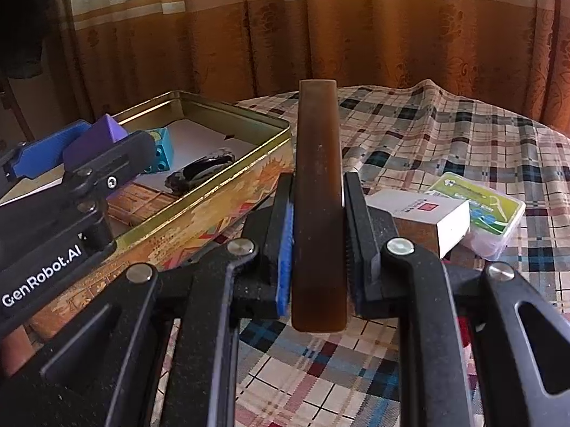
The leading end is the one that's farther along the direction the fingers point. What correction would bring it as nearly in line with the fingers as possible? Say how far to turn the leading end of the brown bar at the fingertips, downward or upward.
Turn it 34 degrees downward.
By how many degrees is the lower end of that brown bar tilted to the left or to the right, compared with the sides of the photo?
0 degrees.
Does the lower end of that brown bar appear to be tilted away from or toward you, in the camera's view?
Toward me.
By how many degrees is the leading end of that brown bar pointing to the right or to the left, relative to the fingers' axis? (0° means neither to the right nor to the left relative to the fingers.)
0 degrees.
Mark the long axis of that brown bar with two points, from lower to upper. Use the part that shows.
x=317, y=332 and x=318, y=80
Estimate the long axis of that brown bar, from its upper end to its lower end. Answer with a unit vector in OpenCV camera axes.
x=-0.05, y=0.93, z=-0.35
